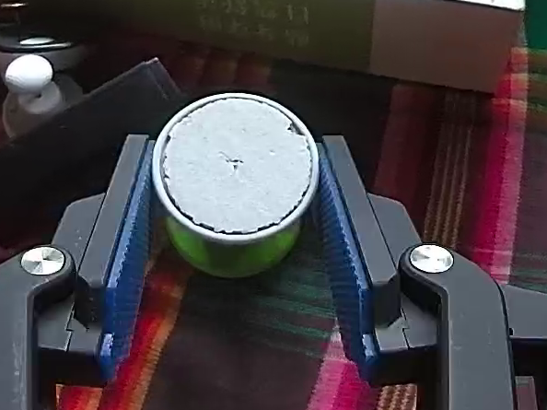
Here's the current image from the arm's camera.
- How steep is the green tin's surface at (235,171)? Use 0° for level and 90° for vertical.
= 6°
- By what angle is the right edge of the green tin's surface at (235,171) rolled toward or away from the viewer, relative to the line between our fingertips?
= toward the viewer by 3°
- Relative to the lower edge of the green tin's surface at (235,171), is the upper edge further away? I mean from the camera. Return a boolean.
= true
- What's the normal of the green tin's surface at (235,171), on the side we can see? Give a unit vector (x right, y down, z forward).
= [0.01, -0.41, -0.91]
